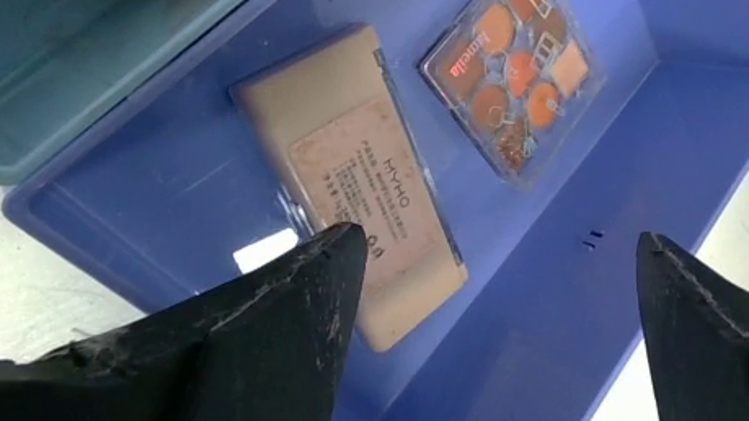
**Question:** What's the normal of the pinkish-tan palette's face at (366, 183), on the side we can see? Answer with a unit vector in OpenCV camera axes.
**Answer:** (0.53, 0.24, -0.81)

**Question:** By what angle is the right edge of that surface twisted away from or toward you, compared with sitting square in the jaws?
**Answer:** 45° away from me

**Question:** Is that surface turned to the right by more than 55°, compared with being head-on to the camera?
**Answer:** no

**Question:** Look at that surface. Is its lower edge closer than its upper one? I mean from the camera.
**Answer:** no

